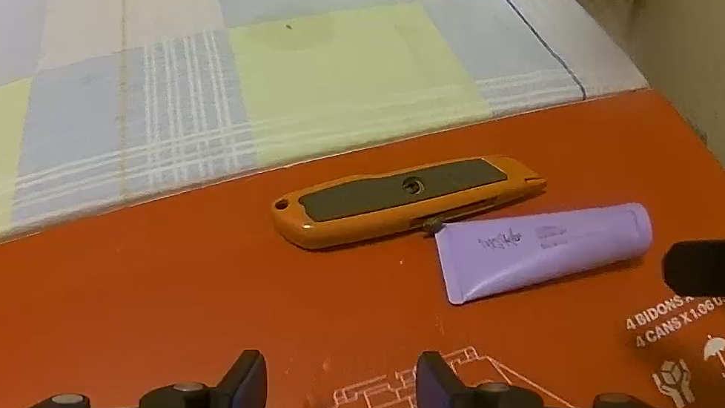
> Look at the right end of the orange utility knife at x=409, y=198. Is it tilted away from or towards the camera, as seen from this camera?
Away from the camera
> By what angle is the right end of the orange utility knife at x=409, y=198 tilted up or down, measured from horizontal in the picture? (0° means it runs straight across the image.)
13° up
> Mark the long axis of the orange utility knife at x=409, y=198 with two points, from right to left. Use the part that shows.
x=543, y=167 and x=274, y=230
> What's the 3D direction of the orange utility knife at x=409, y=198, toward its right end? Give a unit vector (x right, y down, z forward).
x=0.95, y=-0.22, z=0.24
